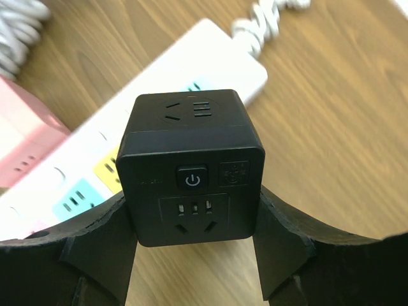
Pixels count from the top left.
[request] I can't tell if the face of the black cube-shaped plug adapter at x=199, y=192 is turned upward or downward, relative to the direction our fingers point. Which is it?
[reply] Up.
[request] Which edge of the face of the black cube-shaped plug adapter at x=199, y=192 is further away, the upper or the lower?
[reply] The lower edge.
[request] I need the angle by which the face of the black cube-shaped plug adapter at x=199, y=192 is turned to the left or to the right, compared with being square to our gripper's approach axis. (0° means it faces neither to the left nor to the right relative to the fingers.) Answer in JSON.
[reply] {"direction": "right", "degrees": 4}
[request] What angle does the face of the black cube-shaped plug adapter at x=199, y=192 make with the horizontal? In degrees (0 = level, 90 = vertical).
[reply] 47°.
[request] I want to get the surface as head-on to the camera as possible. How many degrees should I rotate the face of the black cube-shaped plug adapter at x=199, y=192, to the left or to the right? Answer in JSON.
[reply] {"turn": "left", "degrees": 4}
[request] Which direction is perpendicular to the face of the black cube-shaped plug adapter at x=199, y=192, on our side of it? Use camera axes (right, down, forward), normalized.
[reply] [0.07, 0.58, -0.81]
